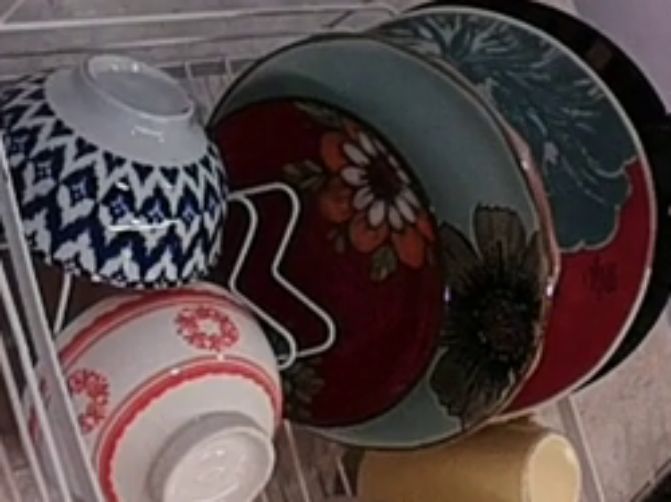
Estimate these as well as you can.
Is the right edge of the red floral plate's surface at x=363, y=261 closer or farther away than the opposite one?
closer
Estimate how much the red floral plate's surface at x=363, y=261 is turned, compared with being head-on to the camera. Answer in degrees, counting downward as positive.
12
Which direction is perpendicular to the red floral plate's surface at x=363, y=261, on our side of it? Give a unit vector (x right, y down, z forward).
(-0.59, 0.16, -0.79)
